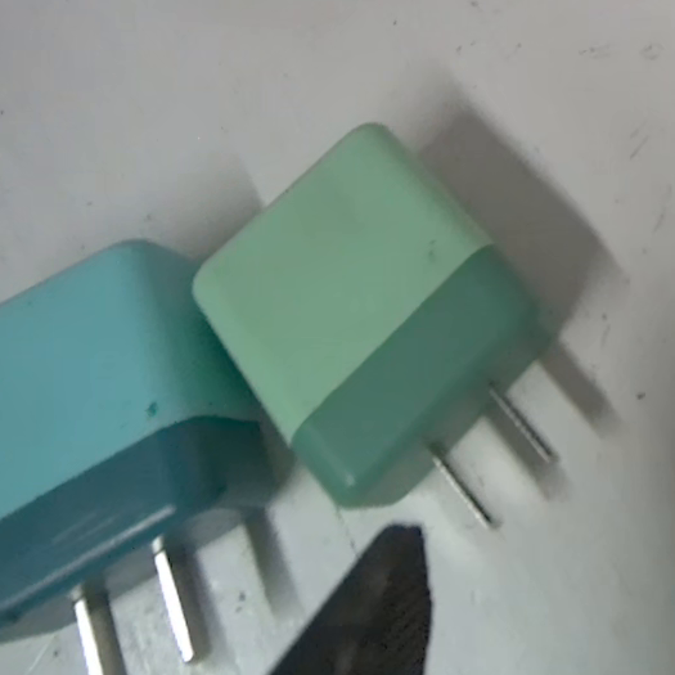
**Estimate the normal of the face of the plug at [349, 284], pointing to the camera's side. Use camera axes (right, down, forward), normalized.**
x=-0.40, y=-0.15, z=-0.90

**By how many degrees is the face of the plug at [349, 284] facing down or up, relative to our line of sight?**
up by 13°

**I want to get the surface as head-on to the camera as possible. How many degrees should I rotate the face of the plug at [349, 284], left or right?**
turn it right by 24°

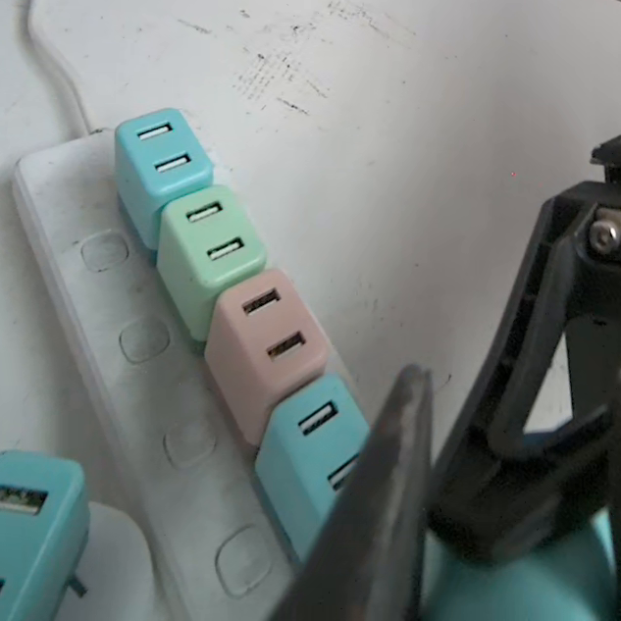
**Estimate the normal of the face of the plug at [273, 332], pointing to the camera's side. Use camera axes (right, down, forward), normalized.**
x=0.12, y=-0.49, z=-0.86

